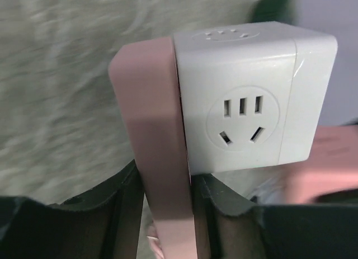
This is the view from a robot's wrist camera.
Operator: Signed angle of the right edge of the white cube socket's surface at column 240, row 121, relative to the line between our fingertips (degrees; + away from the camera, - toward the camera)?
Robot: 2
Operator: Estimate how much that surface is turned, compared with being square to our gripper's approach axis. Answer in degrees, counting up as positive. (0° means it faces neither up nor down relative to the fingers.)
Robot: 20
